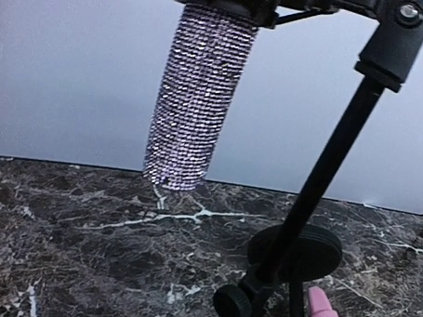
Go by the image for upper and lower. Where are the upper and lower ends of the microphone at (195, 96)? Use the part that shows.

(224, 4) and (173, 190)

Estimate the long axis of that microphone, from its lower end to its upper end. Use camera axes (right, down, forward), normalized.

(0.24, -0.89, -0.38)

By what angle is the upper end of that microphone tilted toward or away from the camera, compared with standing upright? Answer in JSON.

{"direction": "away", "degrees": 4}

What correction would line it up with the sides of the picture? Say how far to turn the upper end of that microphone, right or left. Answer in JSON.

{"turn": "left", "degrees": 16}

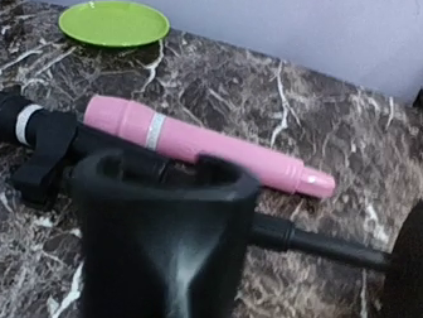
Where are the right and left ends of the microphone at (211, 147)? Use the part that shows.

(334, 189) and (86, 109)

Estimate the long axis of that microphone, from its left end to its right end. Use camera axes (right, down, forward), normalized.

(0.95, 0.30, 0.08)

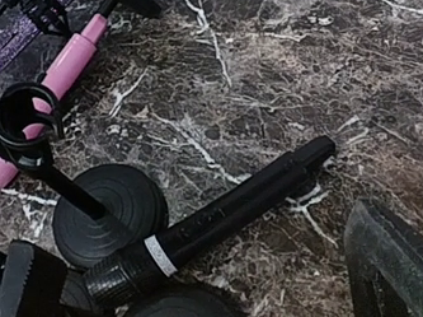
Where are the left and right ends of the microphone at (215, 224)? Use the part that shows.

(90, 295) and (332, 141)

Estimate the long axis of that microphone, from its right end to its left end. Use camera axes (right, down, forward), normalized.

(-0.83, 0.53, -0.15)

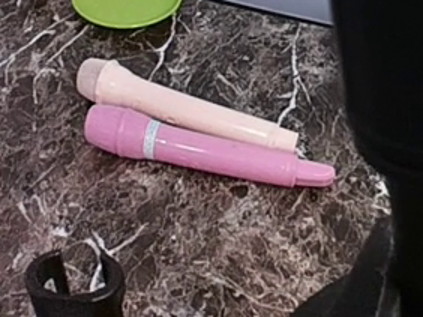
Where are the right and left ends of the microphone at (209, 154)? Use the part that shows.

(335, 178) and (85, 121)

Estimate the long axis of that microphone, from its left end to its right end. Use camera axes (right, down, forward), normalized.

(0.98, 0.19, -0.07)

